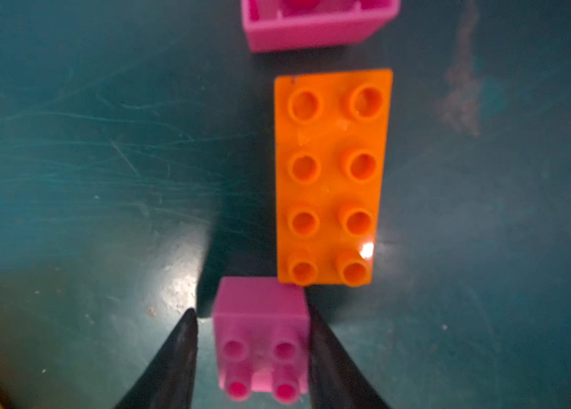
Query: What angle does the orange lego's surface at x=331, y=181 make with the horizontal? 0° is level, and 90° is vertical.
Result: 1 degree.
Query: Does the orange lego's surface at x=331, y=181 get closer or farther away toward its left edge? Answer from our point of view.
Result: Closer.
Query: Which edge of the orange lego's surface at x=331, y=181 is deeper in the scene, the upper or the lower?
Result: The lower edge.
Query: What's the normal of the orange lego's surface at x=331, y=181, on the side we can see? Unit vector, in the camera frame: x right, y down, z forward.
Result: (0.07, 0.31, -0.95)
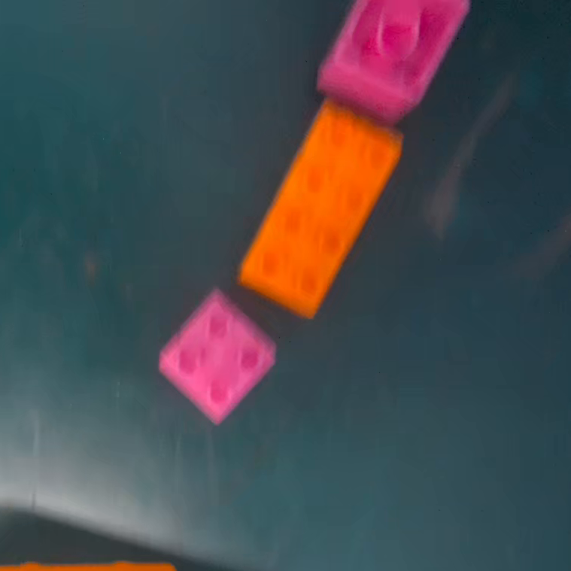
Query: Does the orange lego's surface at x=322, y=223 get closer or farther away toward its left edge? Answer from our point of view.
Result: Closer.
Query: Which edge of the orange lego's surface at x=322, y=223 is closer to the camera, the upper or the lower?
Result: The lower edge.
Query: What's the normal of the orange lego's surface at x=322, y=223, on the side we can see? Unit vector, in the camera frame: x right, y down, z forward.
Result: (0.23, -0.09, -0.97)
